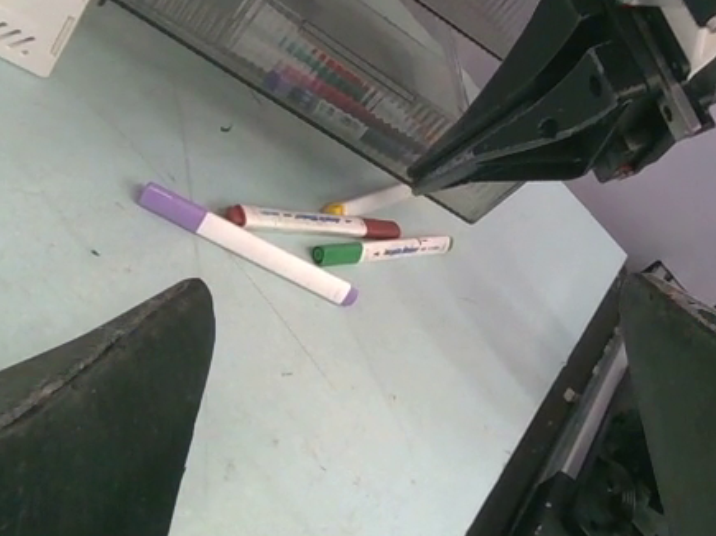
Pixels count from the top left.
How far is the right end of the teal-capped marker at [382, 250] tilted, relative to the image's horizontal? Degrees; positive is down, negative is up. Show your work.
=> Ends: right [452, 243]; left [312, 257]
Result: -6
